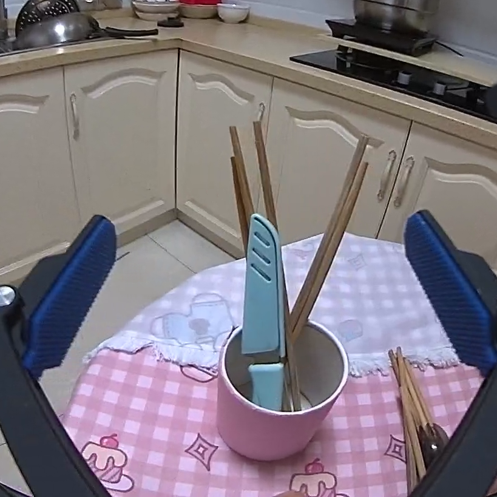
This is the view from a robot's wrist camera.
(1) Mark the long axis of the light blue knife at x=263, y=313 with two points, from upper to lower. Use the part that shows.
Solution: x=262, y=214 and x=265, y=411
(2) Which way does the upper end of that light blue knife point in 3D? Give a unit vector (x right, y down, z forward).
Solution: [-0.02, -0.98, -0.21]
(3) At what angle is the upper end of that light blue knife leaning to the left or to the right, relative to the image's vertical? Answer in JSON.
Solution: {"direction": "left", "degrees": 1}
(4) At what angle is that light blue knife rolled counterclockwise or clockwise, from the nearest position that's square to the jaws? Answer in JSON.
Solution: {"direction": "CCW", "degrees": 1}
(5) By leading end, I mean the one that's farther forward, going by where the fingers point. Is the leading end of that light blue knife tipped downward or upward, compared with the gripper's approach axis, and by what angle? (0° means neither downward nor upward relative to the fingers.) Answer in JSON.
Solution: {"direction": "up", "degrees": 66}
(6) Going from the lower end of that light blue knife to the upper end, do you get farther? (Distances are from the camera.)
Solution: no
